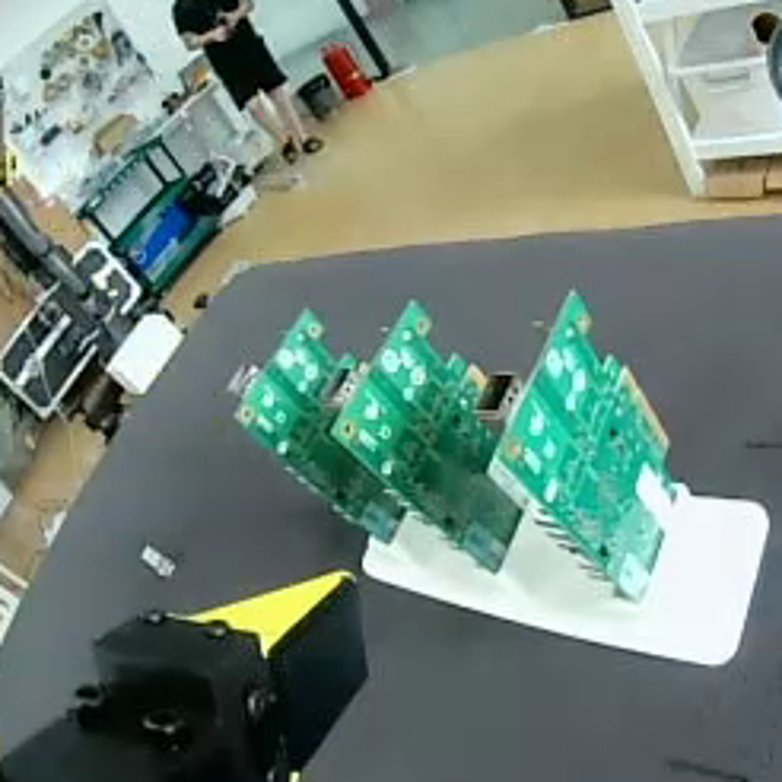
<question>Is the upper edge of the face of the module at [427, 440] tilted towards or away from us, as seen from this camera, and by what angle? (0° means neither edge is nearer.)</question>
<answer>5° towards us</answer>
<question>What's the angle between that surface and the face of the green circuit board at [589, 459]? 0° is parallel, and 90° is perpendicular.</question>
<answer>1°</answer>
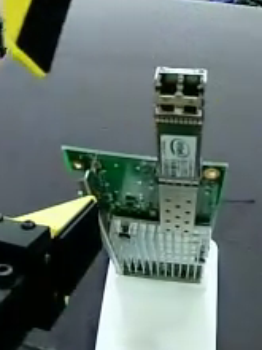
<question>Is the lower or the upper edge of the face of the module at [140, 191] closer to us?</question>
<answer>the upper edge</answer>
